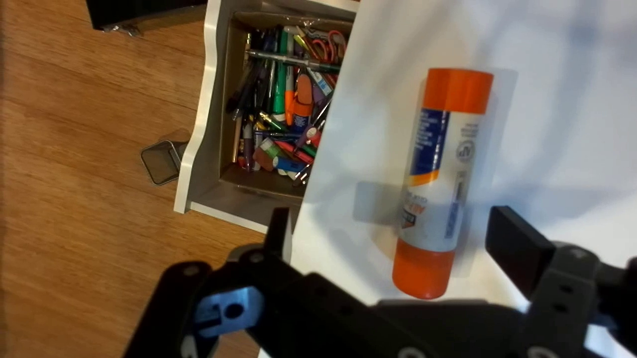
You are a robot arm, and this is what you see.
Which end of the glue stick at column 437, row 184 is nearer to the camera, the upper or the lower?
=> upper
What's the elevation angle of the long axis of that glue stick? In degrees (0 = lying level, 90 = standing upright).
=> 1 deg
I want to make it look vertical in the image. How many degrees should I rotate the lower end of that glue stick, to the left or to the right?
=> turn it 10 deg right
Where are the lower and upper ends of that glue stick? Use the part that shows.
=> column 417, row 297 and column 458, row 68
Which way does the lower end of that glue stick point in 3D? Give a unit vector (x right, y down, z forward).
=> (-0.10, 0.97, 0.22)
